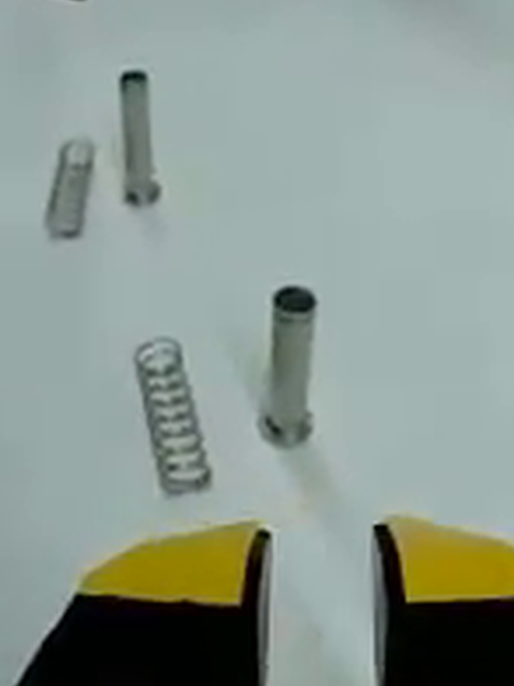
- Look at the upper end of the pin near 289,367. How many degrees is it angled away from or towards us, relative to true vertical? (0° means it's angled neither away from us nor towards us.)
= Towards us by 1°
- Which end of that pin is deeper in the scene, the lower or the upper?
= The lower end
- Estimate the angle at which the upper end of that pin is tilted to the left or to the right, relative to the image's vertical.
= To the right by 5°
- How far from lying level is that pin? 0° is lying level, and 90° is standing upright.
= 89°
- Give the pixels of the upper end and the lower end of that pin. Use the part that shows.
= 295,288 and 283,446
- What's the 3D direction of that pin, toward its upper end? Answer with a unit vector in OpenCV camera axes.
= [0.02, -0.66, -0.75]
